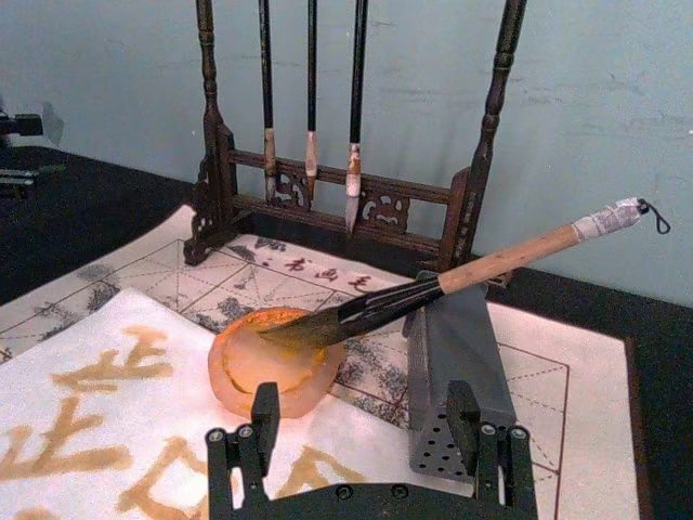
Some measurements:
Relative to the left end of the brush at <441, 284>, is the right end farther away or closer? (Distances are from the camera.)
Closer

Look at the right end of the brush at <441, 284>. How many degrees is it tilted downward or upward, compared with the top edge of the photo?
Up by 21 degrees

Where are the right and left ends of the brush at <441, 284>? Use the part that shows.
<648, 206> and <265, 351>

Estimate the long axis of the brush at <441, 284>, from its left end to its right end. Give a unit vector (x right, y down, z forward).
x=0.85, y=-0.37, z=-0.38

